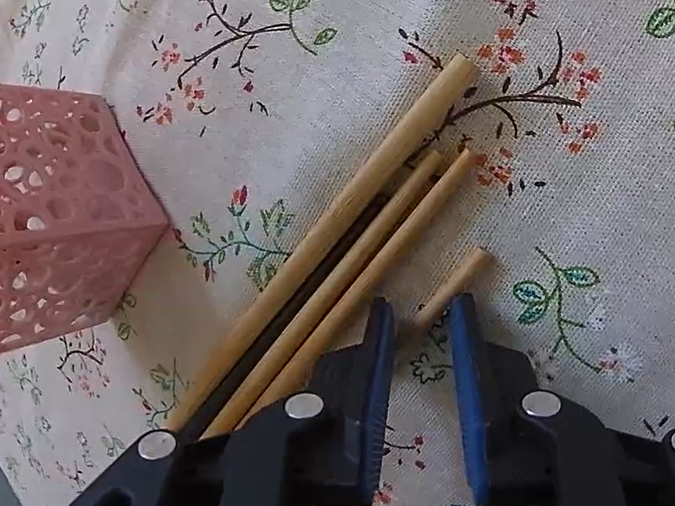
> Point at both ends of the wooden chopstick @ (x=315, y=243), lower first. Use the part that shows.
(x=169, y=429) and (x=470, y=62)
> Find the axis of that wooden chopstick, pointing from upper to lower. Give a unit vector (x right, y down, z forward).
(-0.59, 0.68, 0.43)
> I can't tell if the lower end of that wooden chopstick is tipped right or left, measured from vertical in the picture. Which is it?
Left
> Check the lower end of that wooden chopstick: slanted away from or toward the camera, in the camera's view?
Away from the camera
